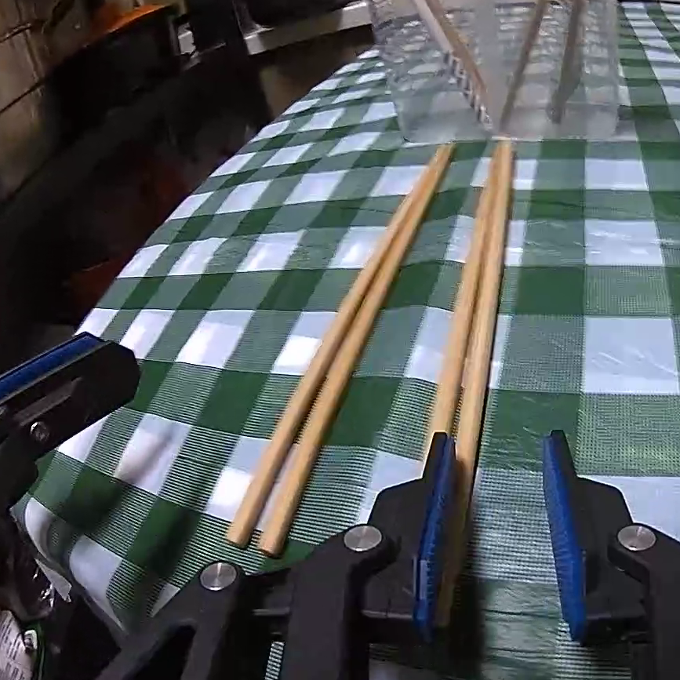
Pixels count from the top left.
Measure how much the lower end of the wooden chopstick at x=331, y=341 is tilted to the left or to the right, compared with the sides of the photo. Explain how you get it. Ends: lower x=234, y=545; upper x=449, y=145
Result: 28° to the left
